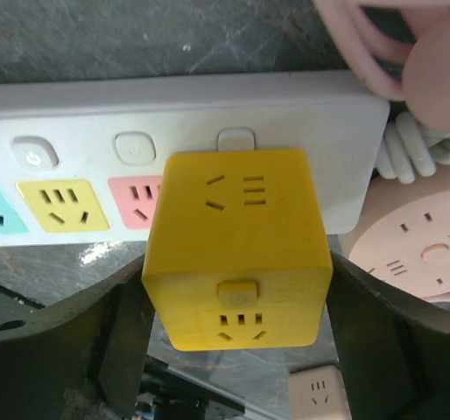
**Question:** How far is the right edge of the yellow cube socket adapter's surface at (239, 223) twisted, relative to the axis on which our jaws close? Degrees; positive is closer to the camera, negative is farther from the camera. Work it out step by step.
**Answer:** Normal (right, down, forward): (-0.09, -0.63, -0.77)
Line between the fingertips: (1.00, -0.01, -0.06)
Result: 2

